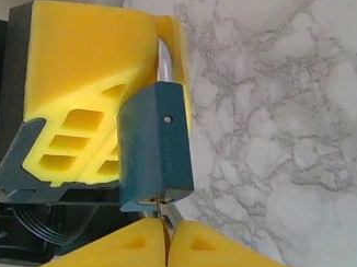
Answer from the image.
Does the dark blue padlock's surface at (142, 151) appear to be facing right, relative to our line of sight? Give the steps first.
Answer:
Normal (right, down, forward): x=-0.82, y=-0.07, z=-0.56
Result: no
